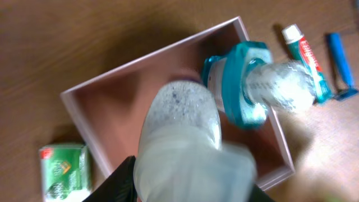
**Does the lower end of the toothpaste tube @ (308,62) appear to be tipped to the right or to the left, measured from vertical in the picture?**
Right

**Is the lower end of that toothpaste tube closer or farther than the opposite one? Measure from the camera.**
Farther

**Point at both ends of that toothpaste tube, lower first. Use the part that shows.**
(330,100) and (287,26)

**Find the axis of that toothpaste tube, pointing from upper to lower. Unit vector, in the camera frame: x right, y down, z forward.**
(0.62, 0.76, 0.20)

